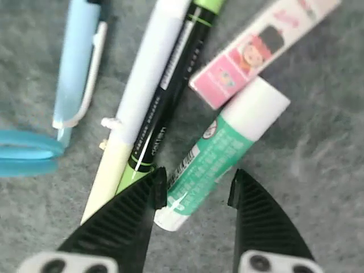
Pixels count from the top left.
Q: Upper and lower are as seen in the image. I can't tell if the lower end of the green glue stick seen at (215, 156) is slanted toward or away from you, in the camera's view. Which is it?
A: Away
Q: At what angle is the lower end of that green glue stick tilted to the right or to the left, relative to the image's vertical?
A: 39 degrees left
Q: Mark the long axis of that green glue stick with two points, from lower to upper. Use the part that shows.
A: (158, 225) and (272, 86)
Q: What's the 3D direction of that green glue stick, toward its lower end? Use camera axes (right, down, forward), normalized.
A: x=-0.57, y=0.76, z=0.31
